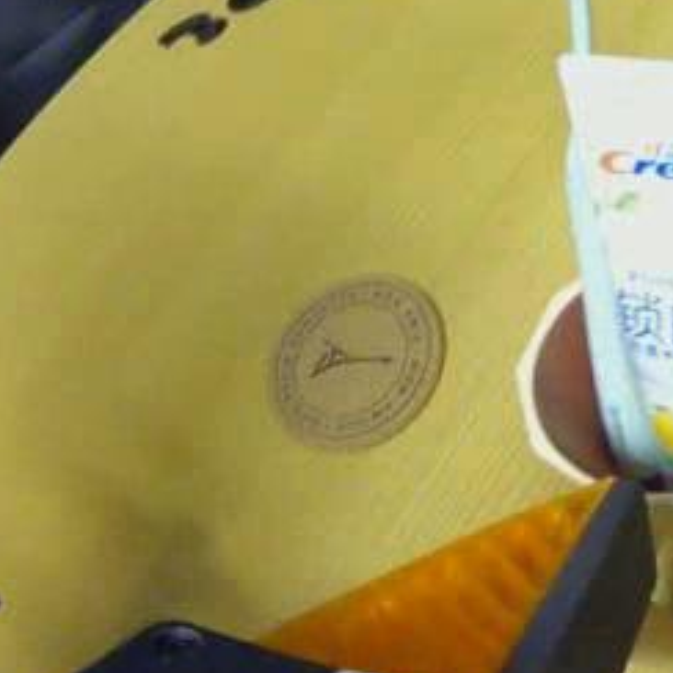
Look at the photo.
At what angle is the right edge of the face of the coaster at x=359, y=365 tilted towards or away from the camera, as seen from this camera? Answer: 37° towards the camera
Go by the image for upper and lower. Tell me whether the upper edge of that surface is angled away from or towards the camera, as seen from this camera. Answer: away from the camera
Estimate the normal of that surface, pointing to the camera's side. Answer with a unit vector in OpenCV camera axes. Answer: (-0.56, -0.45, -0.70)
